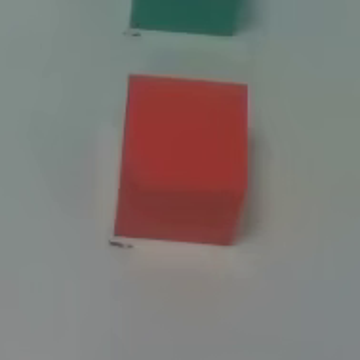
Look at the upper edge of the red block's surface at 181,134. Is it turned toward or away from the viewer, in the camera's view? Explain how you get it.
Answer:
Normal (right, down, forward): (0.14, -0.48, -0.87)
Result: Away.
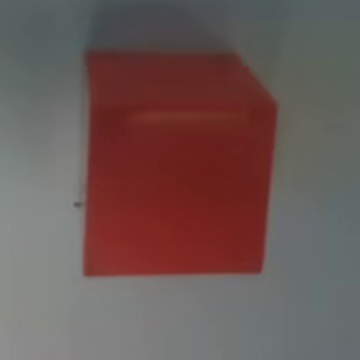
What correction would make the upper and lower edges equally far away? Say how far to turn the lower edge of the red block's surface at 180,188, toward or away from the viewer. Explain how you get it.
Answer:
Normal (right, down, forward): (0.19, 0.38, -0.91)
Result: Turn it toward the viewer by 23°.
